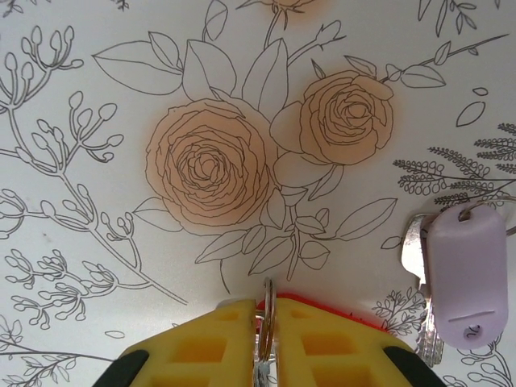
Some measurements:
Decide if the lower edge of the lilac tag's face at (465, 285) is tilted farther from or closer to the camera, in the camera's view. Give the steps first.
Normal (right, down, forward): (-0.02, 0.30, -0.95)
Result: Farther.
